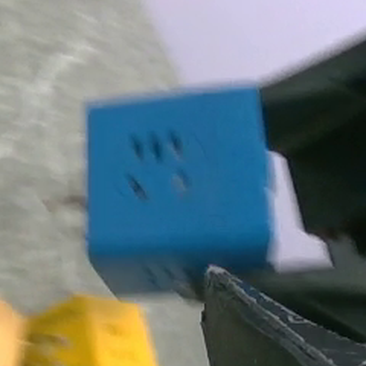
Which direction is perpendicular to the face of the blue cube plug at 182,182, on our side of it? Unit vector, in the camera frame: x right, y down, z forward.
(-0.09, -0.41, -0.91)

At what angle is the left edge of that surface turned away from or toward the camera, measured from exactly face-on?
6° away.

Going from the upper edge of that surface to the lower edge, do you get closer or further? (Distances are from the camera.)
Closer.

